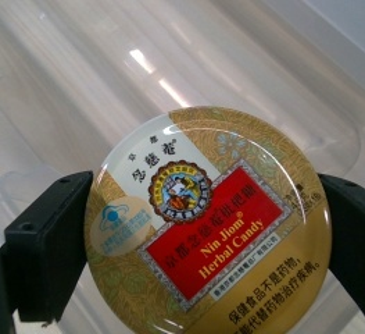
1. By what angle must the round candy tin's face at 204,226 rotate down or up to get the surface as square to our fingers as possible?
turn it 31° down
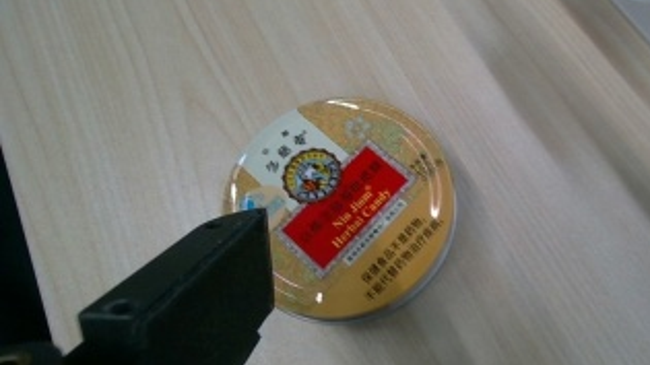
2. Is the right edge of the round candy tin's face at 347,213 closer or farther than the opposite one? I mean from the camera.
closer
